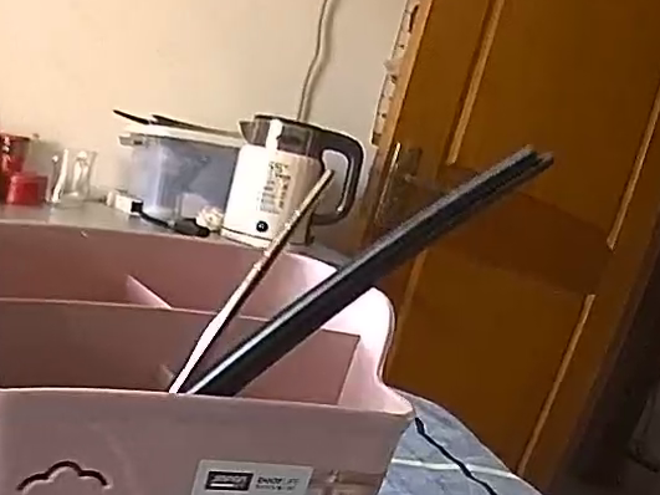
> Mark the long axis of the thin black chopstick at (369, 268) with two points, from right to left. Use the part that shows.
(546, 149) and (198, 402)
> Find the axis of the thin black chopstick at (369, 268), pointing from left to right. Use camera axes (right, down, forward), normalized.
[0.77, -0.64, -0.09]
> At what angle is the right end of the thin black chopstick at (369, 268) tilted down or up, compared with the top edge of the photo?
Up by 36°
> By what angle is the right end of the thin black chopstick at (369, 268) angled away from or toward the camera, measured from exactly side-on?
Toward the camera by 4°
